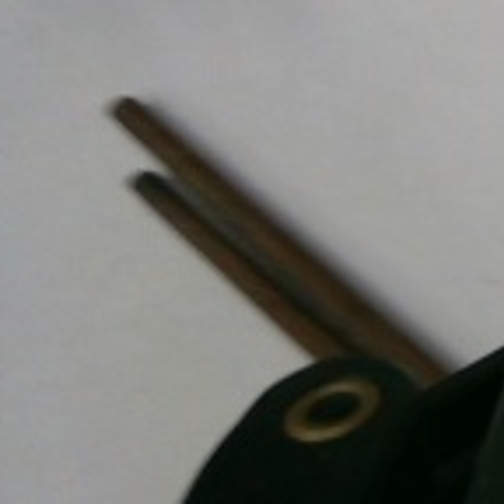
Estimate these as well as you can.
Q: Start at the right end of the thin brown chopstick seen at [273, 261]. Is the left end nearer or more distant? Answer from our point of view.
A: more distant
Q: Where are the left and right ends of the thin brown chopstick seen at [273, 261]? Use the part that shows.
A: [100, 113] and [427, 393]
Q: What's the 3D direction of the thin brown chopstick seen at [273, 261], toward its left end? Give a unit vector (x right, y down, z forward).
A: (-0.61, -0.60, 0.53)
